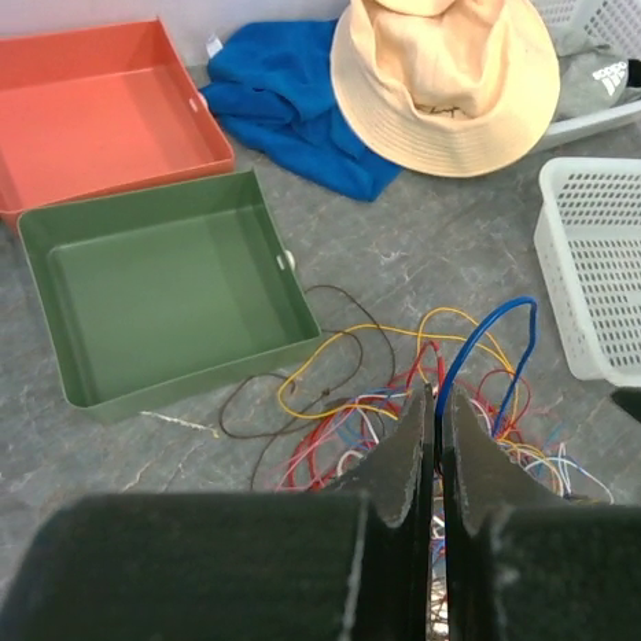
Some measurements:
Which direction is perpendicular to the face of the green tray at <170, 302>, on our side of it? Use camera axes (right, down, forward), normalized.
x=0.10, y=-0.37, z=-0.92
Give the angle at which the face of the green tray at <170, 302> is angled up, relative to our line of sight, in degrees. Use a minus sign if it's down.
24
